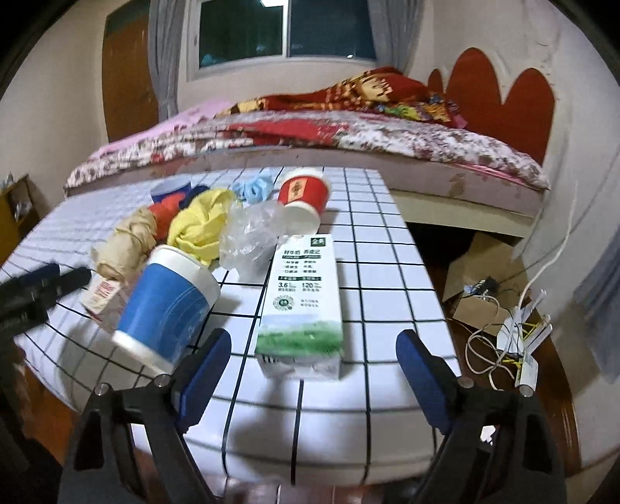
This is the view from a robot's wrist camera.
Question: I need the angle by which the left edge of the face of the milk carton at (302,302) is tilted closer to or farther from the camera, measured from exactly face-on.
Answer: farther by 4 degrees

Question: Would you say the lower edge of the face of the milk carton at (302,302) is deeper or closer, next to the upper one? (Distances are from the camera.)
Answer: closer

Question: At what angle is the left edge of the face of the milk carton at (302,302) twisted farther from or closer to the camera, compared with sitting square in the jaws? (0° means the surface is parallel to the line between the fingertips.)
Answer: farther by 1 degree

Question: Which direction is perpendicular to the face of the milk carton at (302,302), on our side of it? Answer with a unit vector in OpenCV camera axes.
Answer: (-0.02, -0.81, -0.59)

